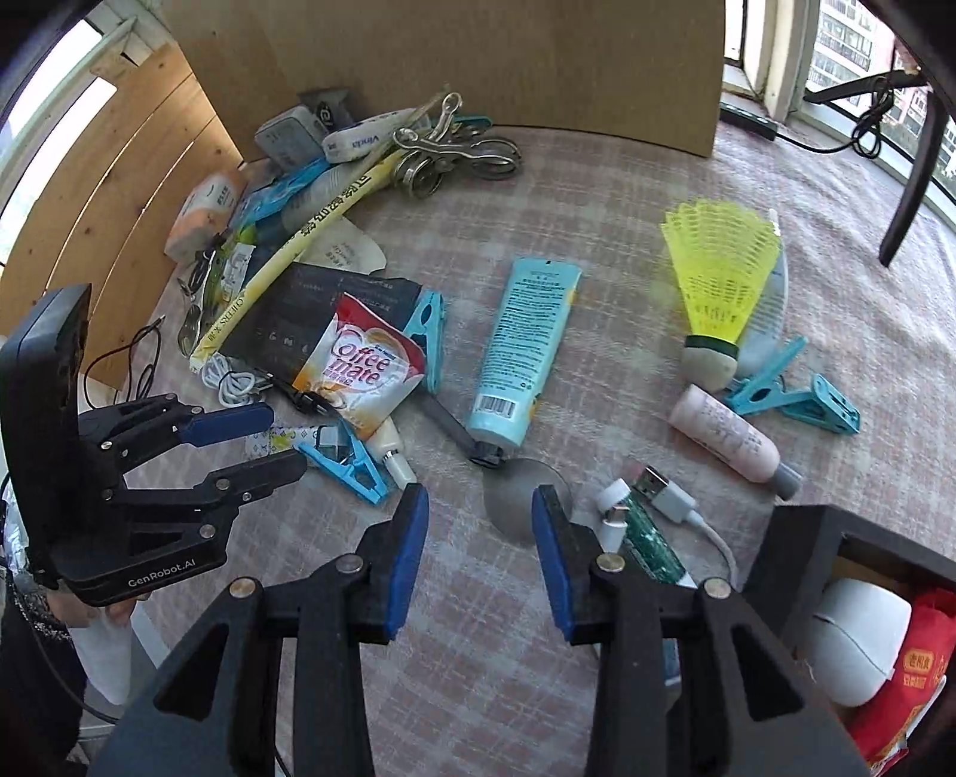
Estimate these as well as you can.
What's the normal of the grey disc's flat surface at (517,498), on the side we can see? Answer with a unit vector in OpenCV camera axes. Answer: (-0.27, -0.23, -0.94)
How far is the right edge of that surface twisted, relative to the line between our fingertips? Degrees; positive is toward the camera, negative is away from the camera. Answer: 16
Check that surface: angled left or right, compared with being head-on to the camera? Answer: left
